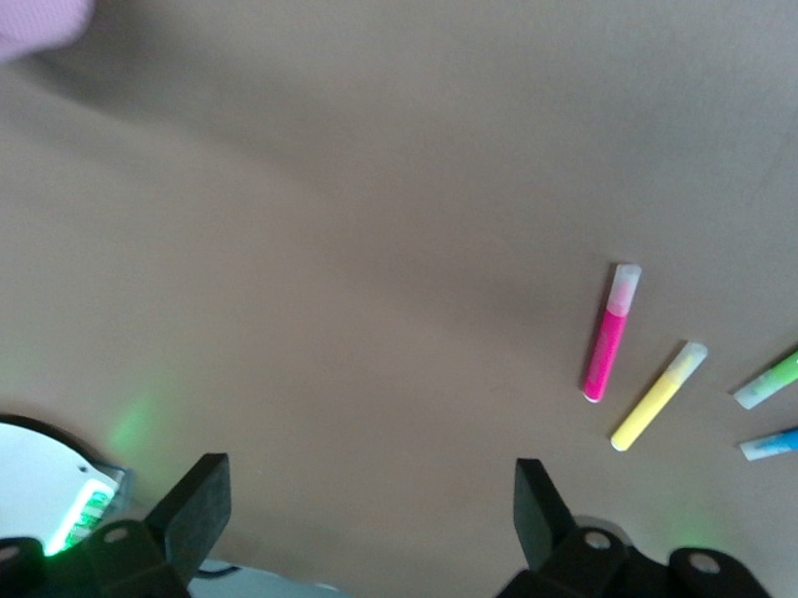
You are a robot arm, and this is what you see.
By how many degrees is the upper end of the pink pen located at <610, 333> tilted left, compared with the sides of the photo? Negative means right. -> -16
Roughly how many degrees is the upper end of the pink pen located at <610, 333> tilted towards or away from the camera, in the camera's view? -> 40° towards
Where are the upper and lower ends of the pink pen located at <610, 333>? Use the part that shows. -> <630, 264> and <591, 401>
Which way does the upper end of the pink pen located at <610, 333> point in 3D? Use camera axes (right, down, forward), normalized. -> x=-0.06, y=-0.79, z=-0.61
